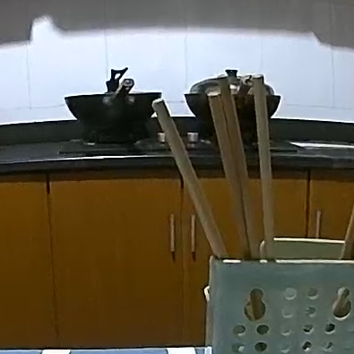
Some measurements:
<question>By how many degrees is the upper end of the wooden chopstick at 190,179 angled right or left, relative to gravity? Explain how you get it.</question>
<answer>Ends: upper 156,100; lower 222,259
Axis, lower to upper (right, down, forward): x=-0.35, y=-0.84, z=-0.41
Up: x=0.01, y=-1.00, z=-0.10
Result: 22° left</answer>
